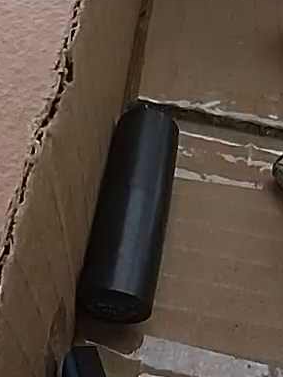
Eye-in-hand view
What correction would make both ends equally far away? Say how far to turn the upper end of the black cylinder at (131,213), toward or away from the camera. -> Turn it 33 degrees toward the camera
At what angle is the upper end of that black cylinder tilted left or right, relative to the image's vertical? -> 10 degrees right
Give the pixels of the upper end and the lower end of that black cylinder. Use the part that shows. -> (149,105) and (110,322)
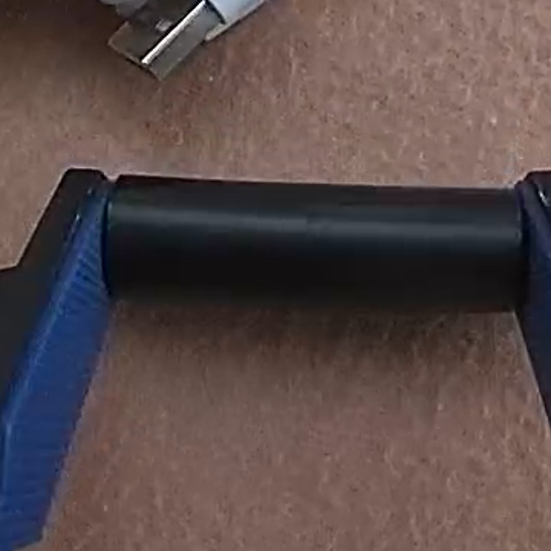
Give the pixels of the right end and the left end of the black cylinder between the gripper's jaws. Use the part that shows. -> (525,251) and (103,232)
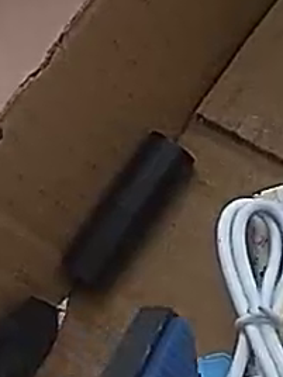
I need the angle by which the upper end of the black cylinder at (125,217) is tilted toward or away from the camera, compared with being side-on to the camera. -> 1 degree away
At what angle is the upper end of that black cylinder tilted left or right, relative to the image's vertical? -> 35 degrees right
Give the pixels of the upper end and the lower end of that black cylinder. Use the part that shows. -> (179,140) and (72,294)
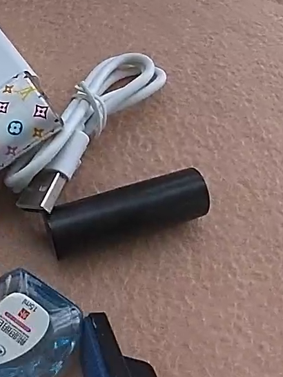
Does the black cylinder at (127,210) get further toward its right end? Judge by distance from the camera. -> Yep
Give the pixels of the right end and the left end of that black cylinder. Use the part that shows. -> (206,186) and (47,234)
